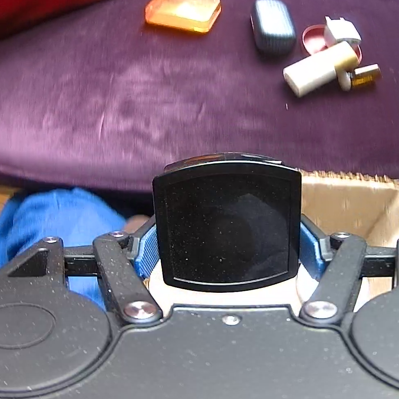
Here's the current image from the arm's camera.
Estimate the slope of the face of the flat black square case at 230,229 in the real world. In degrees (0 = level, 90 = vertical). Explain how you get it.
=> Normal (right, down, forward): (-0.04, 0.27, -0.96)
Up: (-0.02, -0.34, -0.94)
Result: 35°.
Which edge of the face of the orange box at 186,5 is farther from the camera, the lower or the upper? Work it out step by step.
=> Normal (right, down, forward): (-0.04, -0.30, -0.95)
Result: Upper.
